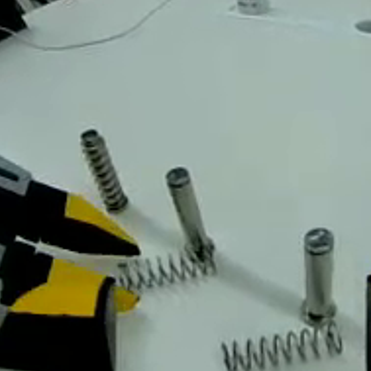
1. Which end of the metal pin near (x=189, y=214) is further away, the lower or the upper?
the lower end
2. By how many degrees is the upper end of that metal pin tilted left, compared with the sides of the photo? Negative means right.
18
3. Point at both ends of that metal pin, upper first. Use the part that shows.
(x=174, y=168) and (x=204, y=260)
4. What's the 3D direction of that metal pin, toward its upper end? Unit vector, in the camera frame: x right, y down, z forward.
[-0.22, -0.73, -0.64]
